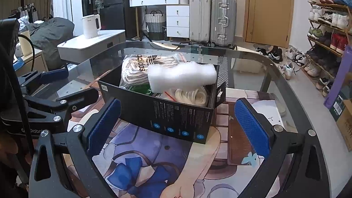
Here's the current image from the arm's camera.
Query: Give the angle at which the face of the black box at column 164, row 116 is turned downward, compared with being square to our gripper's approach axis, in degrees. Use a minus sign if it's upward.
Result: 9
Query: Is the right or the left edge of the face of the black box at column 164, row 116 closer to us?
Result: the right edge
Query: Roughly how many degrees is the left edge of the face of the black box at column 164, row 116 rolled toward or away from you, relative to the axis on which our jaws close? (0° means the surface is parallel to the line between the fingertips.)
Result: away from me by 18 deg
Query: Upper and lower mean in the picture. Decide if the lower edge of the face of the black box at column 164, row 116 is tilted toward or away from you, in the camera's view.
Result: away from me
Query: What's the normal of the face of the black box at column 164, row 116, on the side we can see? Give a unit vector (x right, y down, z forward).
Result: [-0.32, 0.61, -0.73]
